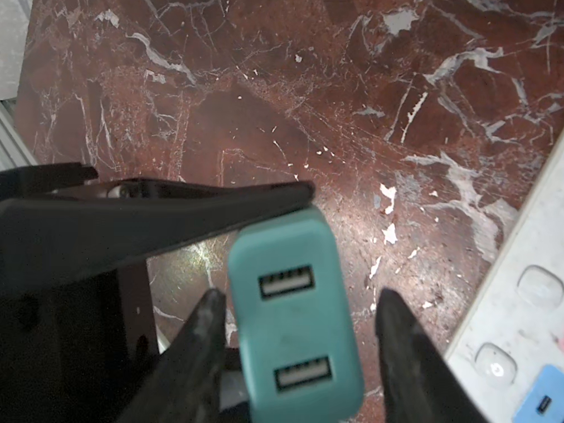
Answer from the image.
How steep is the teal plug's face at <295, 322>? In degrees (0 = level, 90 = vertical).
38°
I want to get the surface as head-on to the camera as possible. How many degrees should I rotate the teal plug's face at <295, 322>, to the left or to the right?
turn it 2° left
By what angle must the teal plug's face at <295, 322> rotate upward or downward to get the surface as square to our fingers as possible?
turn it 36° down
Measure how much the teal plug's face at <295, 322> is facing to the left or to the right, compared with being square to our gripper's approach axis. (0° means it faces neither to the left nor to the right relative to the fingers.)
1° right
